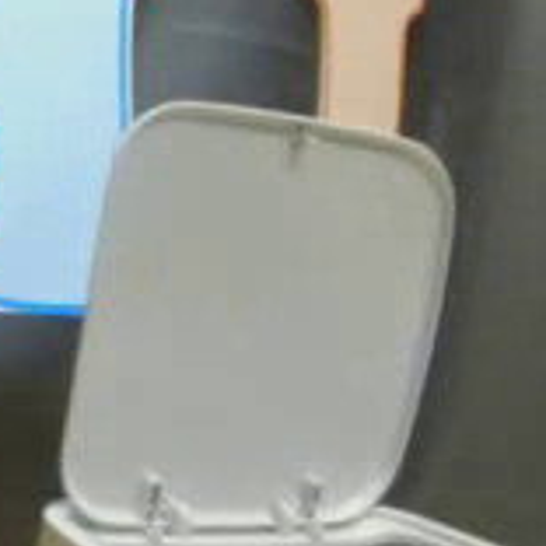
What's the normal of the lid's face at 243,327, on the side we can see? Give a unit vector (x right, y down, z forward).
x=0.61, y=0.05, z=-0.79

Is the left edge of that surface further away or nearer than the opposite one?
nearer

